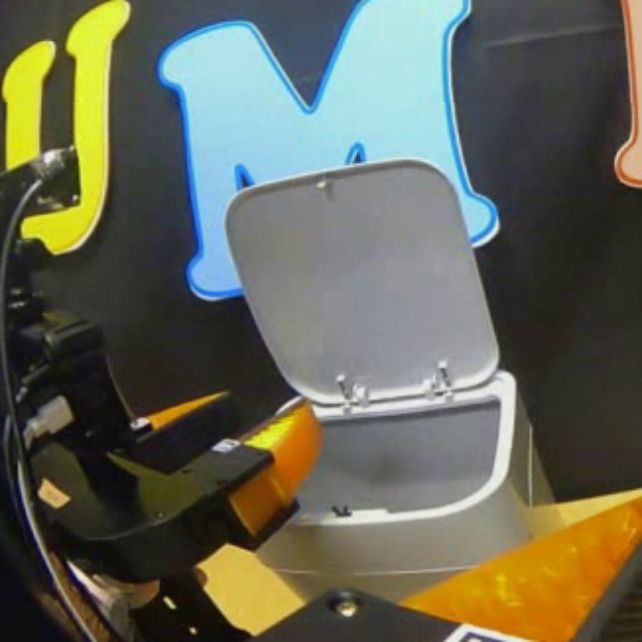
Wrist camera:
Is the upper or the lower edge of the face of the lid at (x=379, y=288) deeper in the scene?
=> lower
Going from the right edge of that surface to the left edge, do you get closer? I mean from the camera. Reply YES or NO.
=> NO
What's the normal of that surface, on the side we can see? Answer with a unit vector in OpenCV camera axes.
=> (-0.35, 0.47, -0.81)
